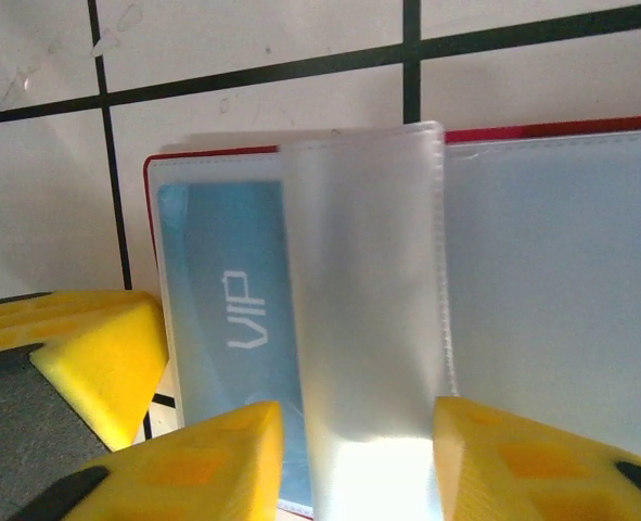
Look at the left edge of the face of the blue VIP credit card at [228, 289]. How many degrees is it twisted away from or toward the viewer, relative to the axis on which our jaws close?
24° away

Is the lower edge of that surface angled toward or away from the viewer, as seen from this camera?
Away

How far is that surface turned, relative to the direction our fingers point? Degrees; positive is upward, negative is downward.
15

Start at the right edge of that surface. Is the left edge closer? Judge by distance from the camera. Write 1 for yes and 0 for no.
0

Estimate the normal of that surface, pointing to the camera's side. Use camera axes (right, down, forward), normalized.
x=-0.47, y=0.19, z=-0.86

